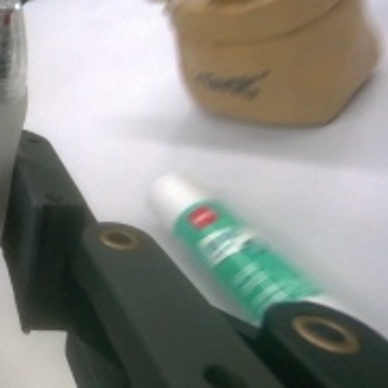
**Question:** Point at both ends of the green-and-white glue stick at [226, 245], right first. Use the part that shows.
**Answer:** [308, 324] and [160, 179]

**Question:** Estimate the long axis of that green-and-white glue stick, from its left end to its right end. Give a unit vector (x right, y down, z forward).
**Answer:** [0.51, 0.53, -0.67]

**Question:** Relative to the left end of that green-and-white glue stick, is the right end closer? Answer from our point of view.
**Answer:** Yes.

